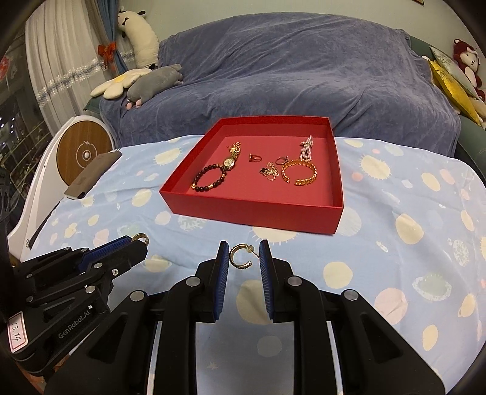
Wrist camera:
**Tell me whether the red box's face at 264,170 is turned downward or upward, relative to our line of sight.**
Upward.

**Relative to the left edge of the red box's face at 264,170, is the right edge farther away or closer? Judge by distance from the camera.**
Closer.

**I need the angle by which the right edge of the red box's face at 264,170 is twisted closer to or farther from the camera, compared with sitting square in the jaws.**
Closer to the camera by 11°.

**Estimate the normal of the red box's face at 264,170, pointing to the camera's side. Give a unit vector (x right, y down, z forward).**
x=-0.18, y=-0.68, z=-0.71

